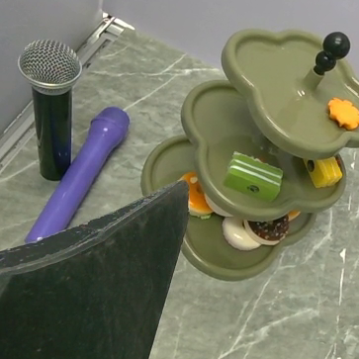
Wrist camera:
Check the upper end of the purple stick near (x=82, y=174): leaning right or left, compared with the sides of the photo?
right

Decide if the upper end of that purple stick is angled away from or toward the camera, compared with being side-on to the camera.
away

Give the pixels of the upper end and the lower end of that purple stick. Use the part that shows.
(x=121, y=109) and (x=38, y=246)

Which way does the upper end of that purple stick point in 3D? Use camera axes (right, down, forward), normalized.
x=0.33, y=-0.83, z=0.45

